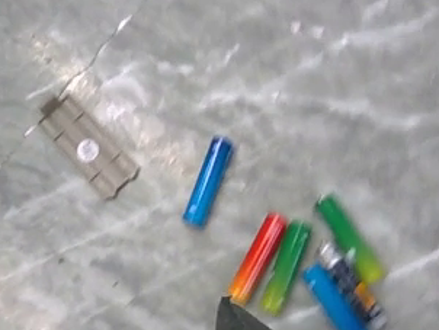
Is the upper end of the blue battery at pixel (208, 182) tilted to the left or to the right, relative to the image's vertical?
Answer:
Right
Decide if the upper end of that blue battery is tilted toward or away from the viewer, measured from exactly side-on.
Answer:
Away
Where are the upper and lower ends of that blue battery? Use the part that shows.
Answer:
(225, 137) and (192, 225)
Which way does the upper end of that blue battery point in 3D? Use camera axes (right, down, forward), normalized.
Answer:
(0.34, -0.91, 0.24)
